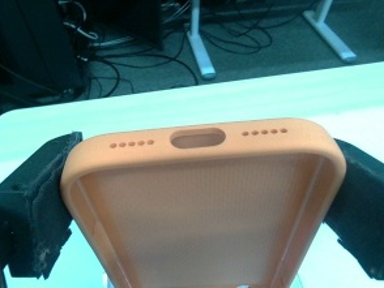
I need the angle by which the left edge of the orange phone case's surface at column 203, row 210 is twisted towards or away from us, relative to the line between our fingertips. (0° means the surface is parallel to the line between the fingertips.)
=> 1° towards us.
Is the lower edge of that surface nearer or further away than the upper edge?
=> Further away.
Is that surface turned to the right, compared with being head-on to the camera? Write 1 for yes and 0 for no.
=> 1
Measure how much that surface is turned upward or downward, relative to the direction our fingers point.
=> 22° downward.
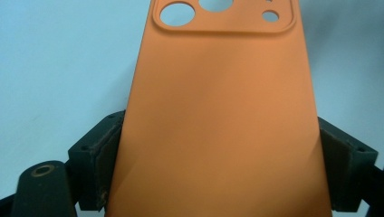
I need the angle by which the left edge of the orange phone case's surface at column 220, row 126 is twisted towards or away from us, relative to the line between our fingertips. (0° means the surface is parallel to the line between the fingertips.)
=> 2° away from us.
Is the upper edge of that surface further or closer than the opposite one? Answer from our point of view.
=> Further.
